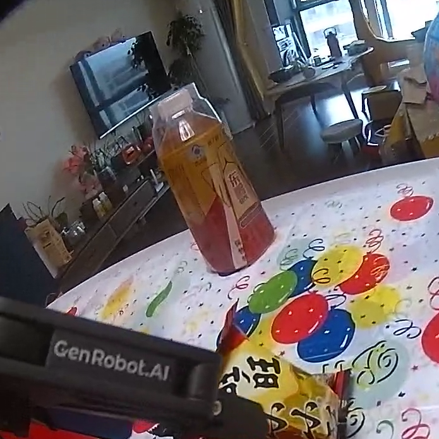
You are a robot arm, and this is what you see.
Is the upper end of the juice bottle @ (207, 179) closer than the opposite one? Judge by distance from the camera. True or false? True
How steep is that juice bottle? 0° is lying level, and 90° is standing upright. 84 degrees
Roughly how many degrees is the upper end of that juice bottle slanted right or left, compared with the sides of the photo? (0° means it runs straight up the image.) 23 degrees left
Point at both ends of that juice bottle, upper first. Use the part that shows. (173, 92) and (247, 266)
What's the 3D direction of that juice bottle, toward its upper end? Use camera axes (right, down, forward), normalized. [-0.45, -0.86, -0.22]
